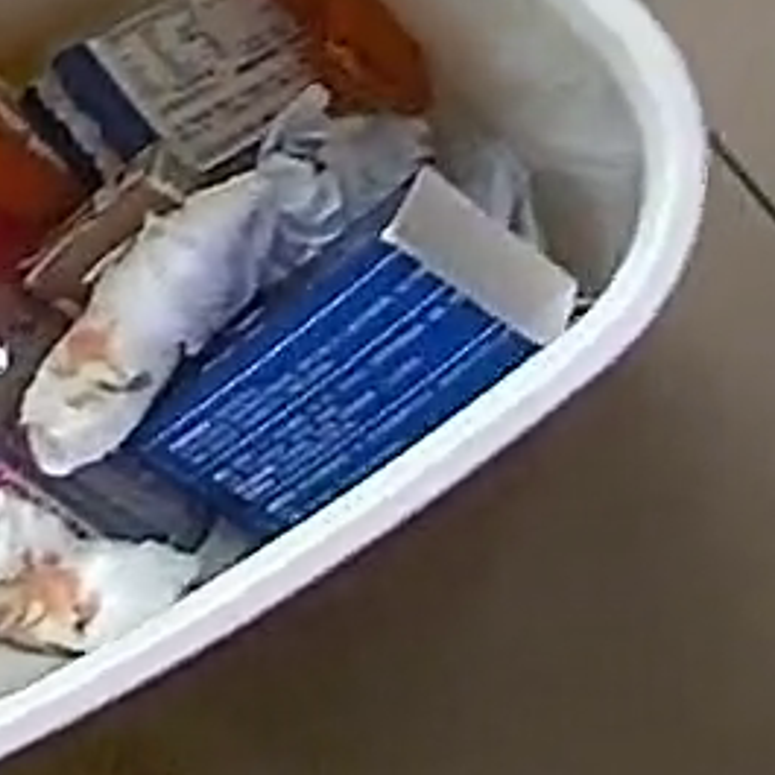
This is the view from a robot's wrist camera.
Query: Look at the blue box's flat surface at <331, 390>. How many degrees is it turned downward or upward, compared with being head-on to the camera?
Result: 40° down
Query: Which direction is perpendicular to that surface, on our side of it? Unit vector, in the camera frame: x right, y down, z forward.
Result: [-0.19, 0.63, -0.75]
